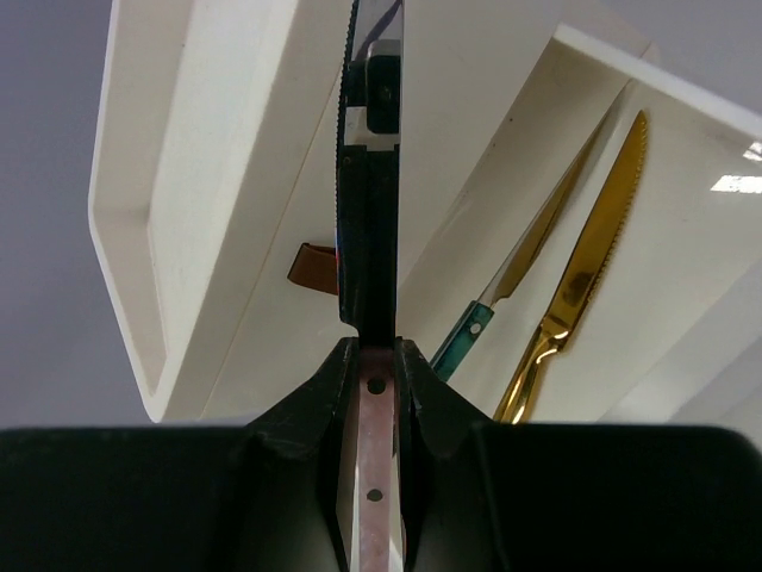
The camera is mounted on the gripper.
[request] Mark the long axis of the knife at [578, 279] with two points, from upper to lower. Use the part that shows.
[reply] [653, 114] and [508, 426]
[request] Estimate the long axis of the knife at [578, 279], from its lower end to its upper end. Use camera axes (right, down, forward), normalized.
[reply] x=0.30, y=-0.91, z=-0.30
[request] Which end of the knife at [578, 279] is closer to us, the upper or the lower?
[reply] The upper end.
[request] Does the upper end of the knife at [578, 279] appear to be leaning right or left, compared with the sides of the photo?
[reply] Right.
